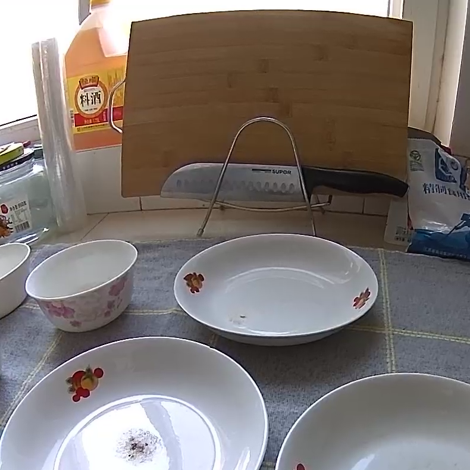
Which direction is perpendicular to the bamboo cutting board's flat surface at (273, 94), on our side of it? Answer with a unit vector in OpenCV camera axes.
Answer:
[-0.15, 0.10, -0.98]
